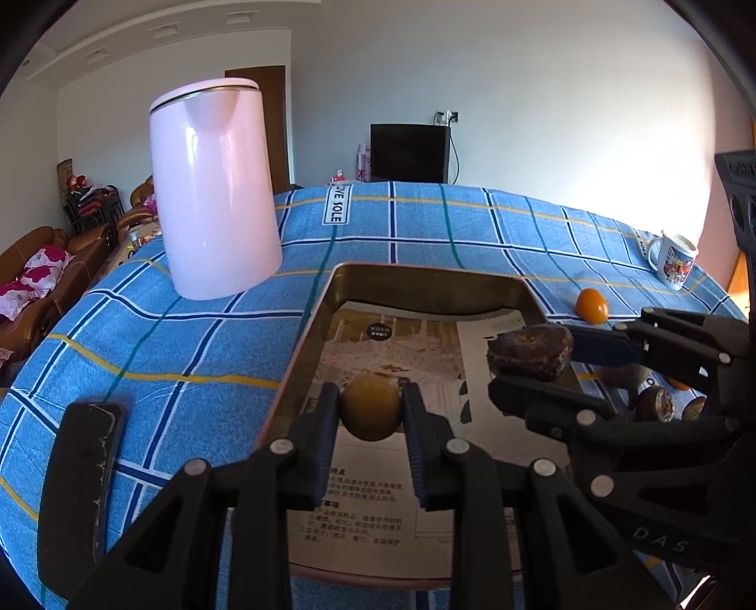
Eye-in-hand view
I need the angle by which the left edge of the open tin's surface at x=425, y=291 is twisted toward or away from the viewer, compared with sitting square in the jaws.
away from the viewer by 9 deg
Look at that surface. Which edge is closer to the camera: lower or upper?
the upper edge
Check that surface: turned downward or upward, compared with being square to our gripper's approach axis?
downward
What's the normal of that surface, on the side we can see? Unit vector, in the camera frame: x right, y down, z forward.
[-0.13, 0.61, -0.78]
